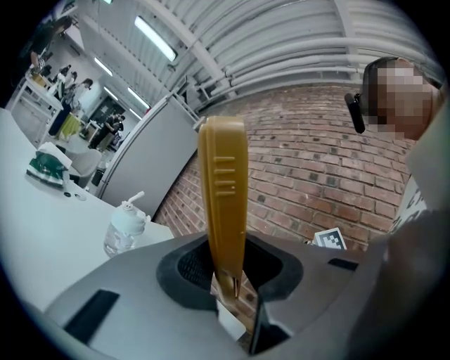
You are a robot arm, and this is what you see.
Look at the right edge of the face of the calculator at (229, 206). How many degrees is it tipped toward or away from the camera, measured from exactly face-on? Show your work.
Normal (right, down, forward): (0.07, 0.19, -0.98)
Result: Away from the camera by 7°.
